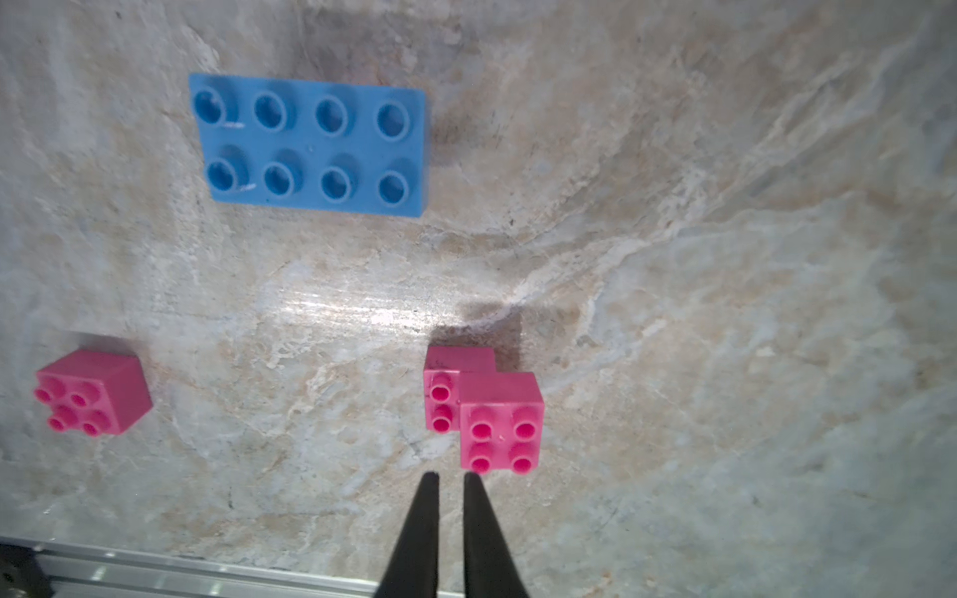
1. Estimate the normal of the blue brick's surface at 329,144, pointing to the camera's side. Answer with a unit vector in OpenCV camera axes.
x=0.00, y=0.39, z=-0.92
